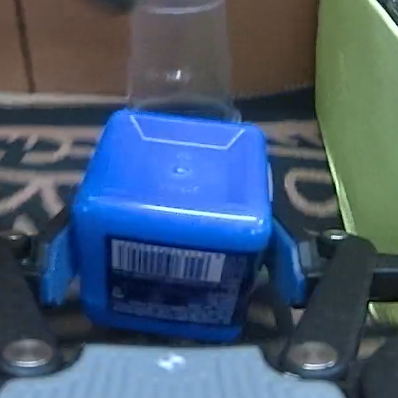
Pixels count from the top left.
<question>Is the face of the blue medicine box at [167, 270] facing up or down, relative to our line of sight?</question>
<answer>down</answer>
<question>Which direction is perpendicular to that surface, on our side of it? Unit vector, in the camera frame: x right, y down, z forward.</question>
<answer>[-0.07, 0.60, -0.80]</answer>
